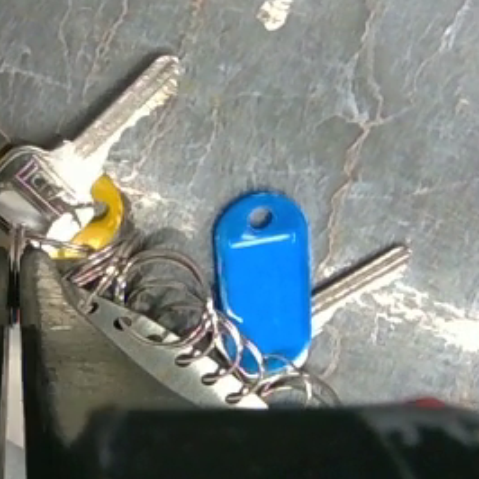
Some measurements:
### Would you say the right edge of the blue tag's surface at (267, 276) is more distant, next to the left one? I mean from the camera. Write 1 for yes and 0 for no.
1

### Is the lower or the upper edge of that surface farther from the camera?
the lower edge

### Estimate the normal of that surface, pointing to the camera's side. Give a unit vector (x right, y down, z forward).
[0.32, 0.41, -0.85]

